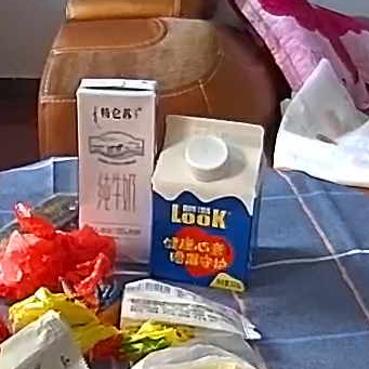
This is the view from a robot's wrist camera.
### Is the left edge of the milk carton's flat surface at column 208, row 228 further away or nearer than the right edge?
further away

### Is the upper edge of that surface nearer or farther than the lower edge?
nearer

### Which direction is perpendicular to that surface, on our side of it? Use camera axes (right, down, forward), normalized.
(-0.19, 0.35, -0.92)

